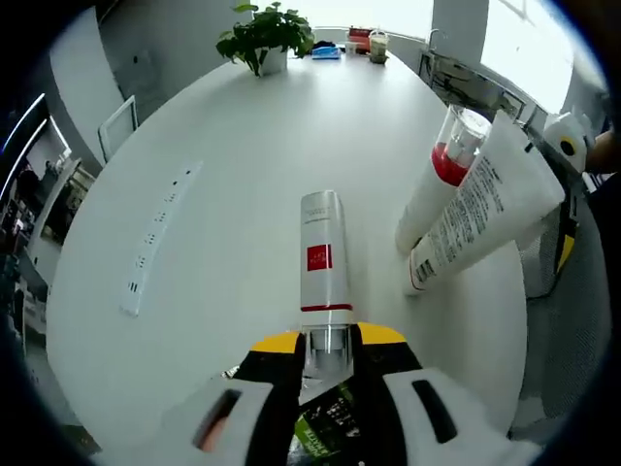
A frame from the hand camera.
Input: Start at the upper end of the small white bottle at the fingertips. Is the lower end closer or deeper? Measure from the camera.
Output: closer
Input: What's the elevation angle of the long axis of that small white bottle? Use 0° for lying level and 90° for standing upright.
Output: 3°
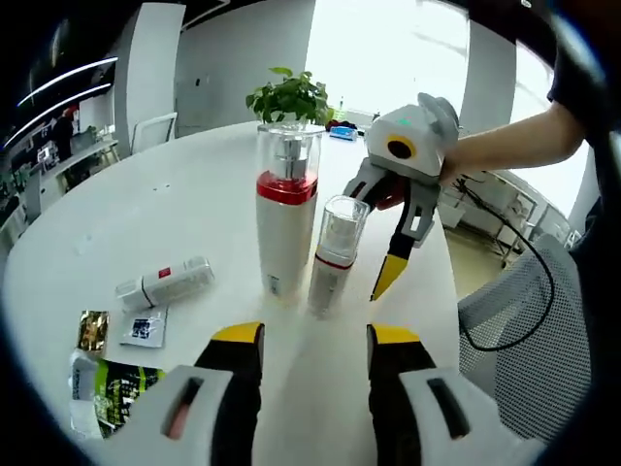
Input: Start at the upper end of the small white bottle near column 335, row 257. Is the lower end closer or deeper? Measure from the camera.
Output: deeper
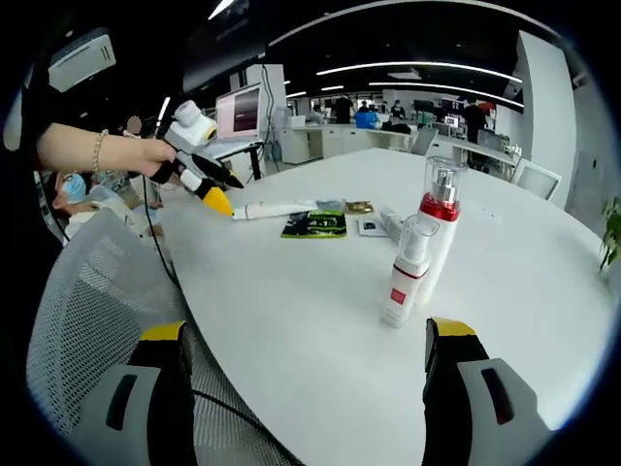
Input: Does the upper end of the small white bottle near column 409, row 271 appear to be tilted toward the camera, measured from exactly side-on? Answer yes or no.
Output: yes
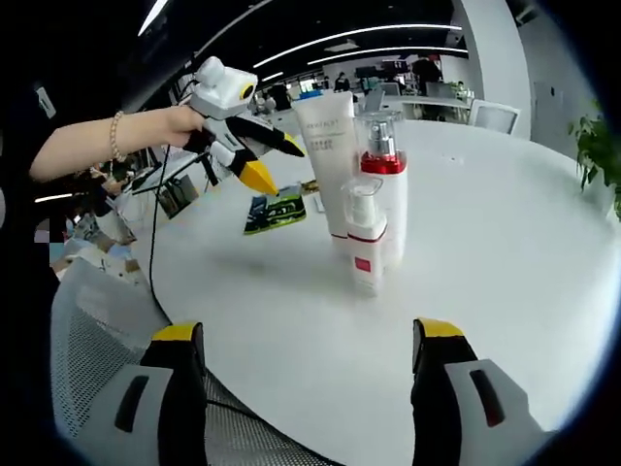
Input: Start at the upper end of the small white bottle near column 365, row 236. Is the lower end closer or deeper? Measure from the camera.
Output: deeper
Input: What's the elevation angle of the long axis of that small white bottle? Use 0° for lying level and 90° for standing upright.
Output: 85°
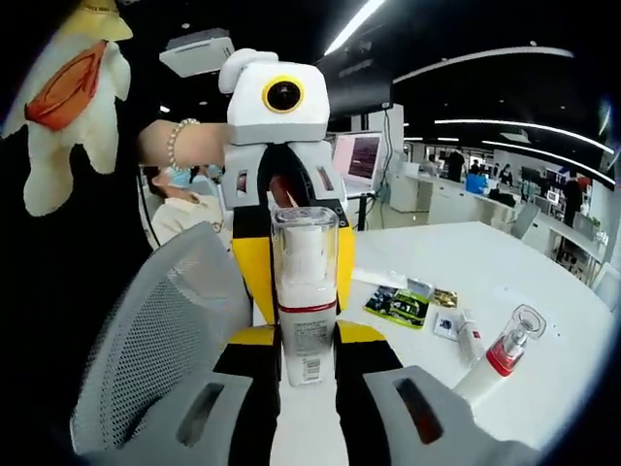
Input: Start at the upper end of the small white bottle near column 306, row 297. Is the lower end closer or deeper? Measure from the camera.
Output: deeper
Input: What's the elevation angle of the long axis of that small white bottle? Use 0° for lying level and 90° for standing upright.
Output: 82°
